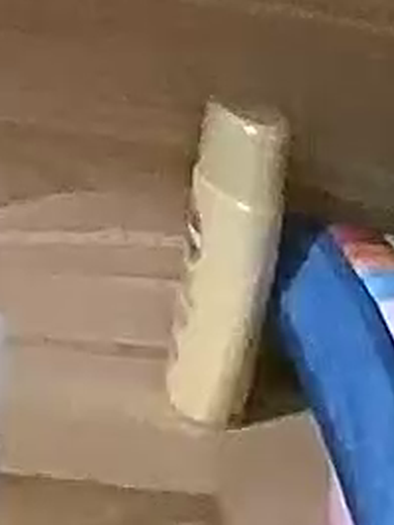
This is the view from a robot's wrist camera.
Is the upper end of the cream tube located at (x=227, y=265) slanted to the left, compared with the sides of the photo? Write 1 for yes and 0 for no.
0
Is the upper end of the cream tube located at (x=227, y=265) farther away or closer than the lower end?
Closer
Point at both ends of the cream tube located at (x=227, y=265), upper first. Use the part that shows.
(x=250, y=108) and (x=199, y=423)
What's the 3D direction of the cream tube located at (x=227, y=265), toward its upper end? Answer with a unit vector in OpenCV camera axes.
(0.17, -0.90, -0.41)
